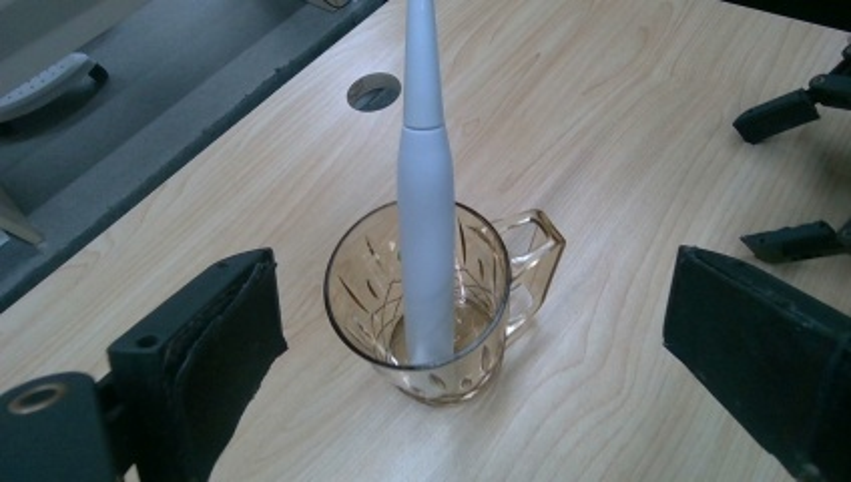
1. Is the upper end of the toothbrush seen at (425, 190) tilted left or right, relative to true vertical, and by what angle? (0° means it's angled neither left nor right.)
14 deg right
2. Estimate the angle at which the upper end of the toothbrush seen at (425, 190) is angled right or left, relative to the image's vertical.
2 deg left
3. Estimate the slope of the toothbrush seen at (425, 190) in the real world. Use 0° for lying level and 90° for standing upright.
59 deg
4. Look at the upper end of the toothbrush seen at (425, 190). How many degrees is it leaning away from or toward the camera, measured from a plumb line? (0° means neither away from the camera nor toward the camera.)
28 deg away from the camera
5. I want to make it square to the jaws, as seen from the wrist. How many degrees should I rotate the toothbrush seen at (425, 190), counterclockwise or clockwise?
turn it 1 deg clockwise
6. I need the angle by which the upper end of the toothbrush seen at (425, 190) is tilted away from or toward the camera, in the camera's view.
27 deg toward the camera
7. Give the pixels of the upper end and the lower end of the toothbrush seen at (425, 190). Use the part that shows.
(420, 0) and (430, 364)
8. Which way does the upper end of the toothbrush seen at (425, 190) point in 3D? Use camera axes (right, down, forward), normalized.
(-0.03, -0.87, -0.49)
